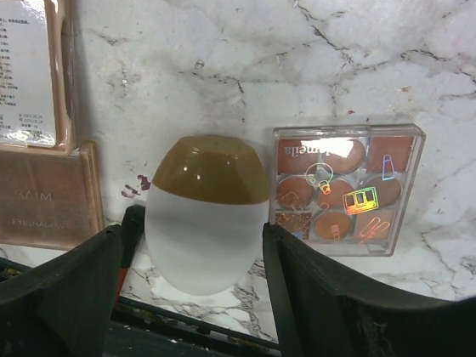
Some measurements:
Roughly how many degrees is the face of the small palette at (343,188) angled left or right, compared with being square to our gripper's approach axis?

Left by 8°.

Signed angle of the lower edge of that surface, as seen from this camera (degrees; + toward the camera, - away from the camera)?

-29

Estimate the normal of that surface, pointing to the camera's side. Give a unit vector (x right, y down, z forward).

x=-0.05, y=0.45, z=-0.89

